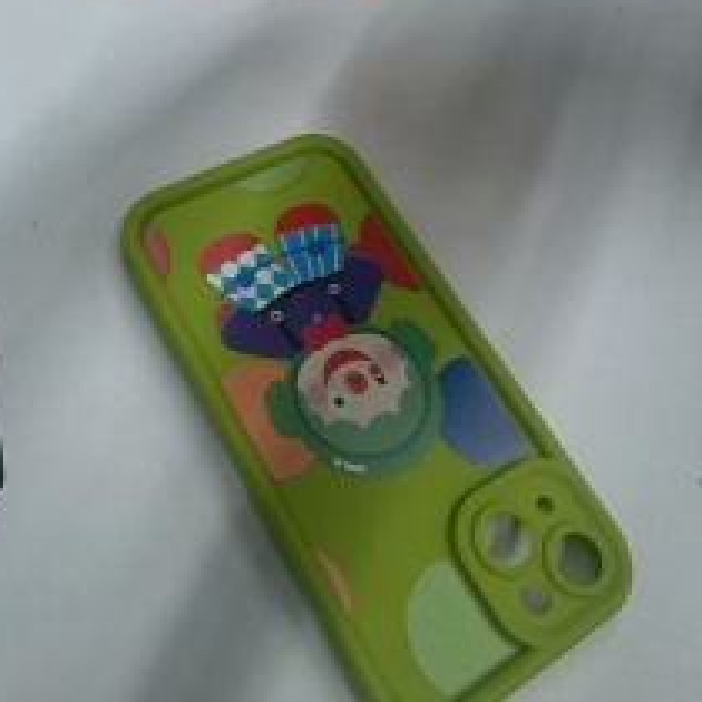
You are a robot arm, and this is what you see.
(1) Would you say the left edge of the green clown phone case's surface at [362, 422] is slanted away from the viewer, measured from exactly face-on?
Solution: no
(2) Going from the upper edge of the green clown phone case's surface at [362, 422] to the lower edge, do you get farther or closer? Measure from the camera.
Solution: closer
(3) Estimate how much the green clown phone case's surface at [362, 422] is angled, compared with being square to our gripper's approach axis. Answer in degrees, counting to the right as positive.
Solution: 11
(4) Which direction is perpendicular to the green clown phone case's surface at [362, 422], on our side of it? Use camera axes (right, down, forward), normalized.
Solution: (0.22, -0.36, -0.91)
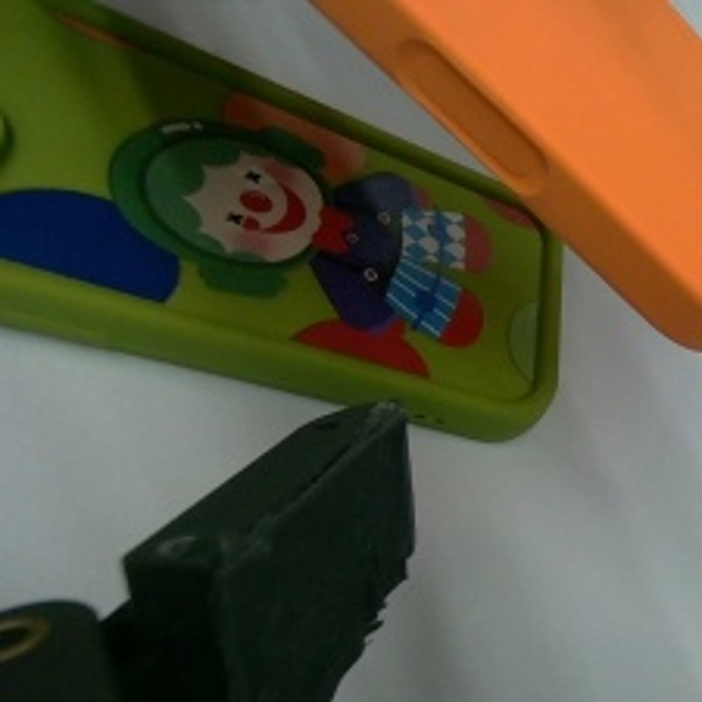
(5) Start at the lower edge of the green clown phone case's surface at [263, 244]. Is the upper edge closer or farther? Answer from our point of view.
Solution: farther
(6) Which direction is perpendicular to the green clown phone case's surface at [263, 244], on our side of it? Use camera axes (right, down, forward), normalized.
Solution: (0.25, -0.50, -0.83)
